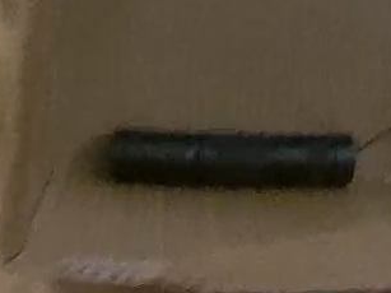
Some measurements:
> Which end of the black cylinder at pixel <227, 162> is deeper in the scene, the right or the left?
Right
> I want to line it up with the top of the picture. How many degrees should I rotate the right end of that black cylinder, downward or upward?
Turn it 1 deg up
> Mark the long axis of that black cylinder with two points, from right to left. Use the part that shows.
<360, 161> and <93, 156>
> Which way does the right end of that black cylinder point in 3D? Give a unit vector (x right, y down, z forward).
[0.99, 0.05, 0.10]
